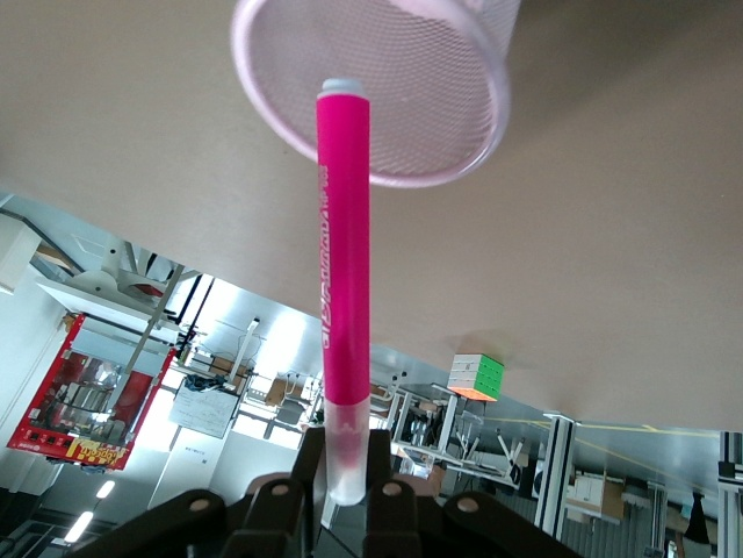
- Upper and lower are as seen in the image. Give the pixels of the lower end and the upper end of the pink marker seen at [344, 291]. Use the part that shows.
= [347, 505] and [342, 79]
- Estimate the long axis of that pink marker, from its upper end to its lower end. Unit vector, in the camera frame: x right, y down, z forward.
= [-0.01, 0.96, 0.26]
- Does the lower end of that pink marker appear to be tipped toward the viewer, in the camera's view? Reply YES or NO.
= NO
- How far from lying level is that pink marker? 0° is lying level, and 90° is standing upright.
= 52 degrees.
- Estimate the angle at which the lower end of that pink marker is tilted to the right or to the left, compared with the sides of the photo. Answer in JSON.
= {"direction": "right", "degrees": 1}
